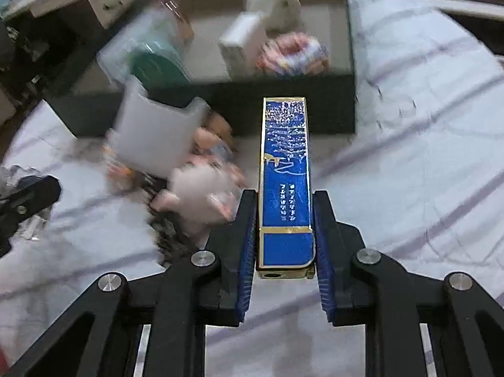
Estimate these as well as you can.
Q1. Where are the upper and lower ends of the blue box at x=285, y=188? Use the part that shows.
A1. x=284, y=97 and x=287, y=278

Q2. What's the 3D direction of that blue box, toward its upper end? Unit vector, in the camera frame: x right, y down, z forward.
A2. [0.05, -0.86, 0.51]

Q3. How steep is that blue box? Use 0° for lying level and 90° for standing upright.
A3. 1°.

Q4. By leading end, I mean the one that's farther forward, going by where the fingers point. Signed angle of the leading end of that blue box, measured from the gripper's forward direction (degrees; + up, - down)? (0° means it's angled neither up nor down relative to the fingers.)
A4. 32

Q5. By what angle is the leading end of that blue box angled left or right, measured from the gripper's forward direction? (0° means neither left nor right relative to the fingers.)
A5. 1° left.

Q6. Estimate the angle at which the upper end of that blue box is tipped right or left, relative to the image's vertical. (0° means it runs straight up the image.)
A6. 1° left.

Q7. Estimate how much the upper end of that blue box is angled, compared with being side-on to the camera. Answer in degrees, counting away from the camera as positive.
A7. 34

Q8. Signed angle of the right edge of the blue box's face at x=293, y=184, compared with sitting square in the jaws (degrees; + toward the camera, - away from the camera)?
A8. 0

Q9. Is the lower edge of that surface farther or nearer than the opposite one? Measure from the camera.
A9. Nearer.

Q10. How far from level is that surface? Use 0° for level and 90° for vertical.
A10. 10°.

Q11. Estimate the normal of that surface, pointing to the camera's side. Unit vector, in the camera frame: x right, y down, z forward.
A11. [-0.08, -0.52, -0.85]

